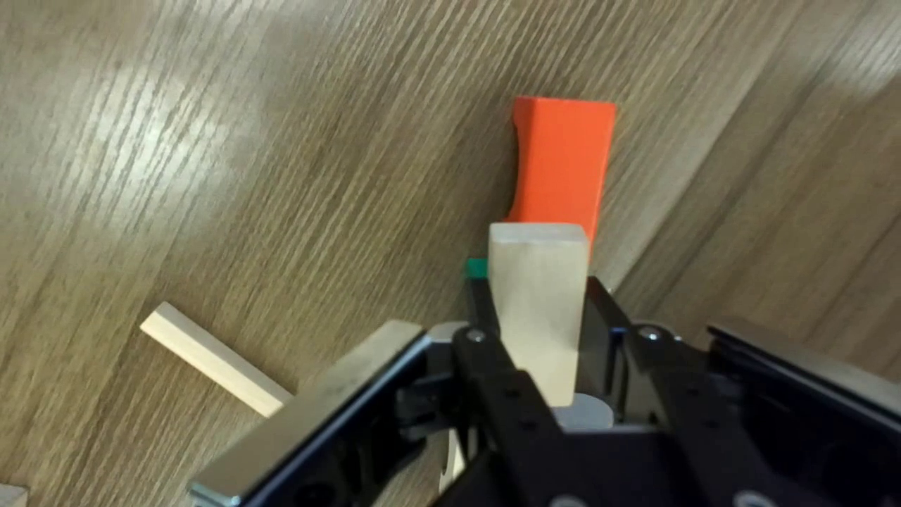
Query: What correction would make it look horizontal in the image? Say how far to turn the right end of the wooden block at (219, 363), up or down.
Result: turn it up by 35 degrees
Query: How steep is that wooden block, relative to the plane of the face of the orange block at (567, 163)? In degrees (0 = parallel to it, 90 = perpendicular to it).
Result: 2 degrees
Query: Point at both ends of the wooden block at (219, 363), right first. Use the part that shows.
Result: (283, 408) and (150, 315)
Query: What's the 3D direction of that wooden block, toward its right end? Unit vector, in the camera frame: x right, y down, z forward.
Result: (0.72, 0.64, 0.26)
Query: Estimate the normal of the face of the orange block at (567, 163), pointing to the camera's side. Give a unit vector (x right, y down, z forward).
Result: (0.07, 0.24, -0.97)
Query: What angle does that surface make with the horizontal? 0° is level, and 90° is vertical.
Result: 3 degrees
